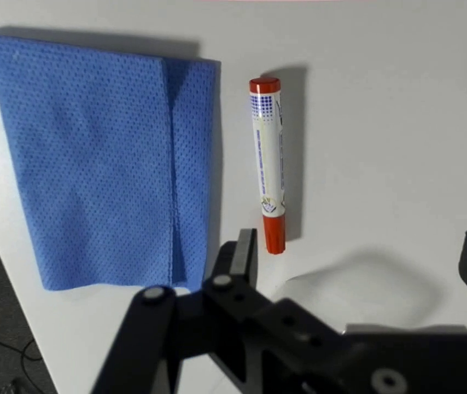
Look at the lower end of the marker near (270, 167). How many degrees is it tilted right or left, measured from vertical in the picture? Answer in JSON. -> {"direction": "right", "degrees": 4}
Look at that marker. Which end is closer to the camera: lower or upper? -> The upper end
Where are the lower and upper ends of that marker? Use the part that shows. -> (275, 253) and (264, 77)
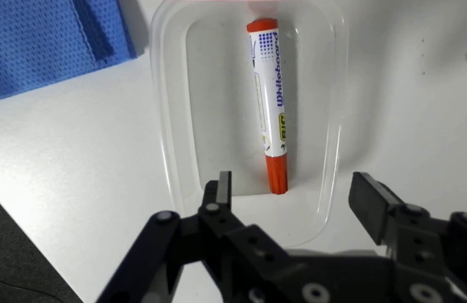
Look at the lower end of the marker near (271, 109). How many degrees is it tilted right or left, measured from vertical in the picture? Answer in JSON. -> {"direction": "right", "degrees": 5}
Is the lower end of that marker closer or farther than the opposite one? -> Farther
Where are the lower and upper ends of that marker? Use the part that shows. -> (278, 194) and (262, 18)
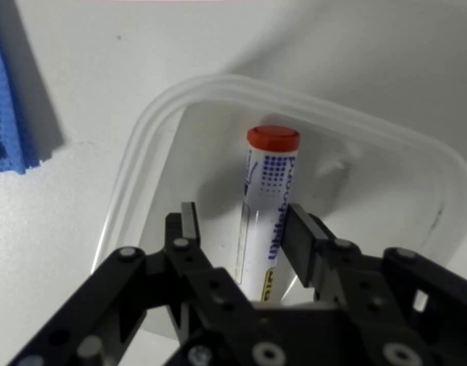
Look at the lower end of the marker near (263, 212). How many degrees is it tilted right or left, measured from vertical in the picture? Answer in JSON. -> {"direction": "left", "degrees": 8}
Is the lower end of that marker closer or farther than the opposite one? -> Farther
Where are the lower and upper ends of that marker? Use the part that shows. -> (251, 300) and (276, 125)
